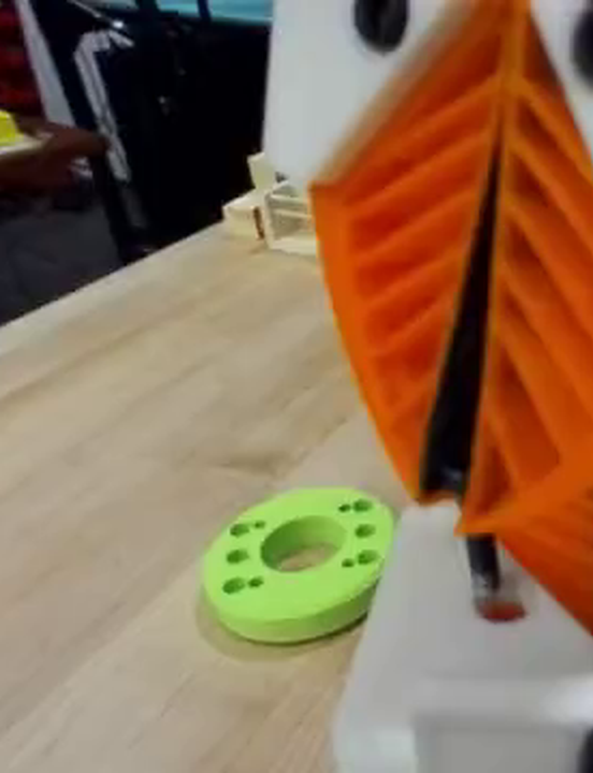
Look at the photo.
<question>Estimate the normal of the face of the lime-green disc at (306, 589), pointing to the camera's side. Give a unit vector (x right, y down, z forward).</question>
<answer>(-0.20, -0.84, -0.51)</answer>
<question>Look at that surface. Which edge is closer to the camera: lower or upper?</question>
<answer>lower</answer>
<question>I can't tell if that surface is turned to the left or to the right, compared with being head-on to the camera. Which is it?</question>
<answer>left</answer>
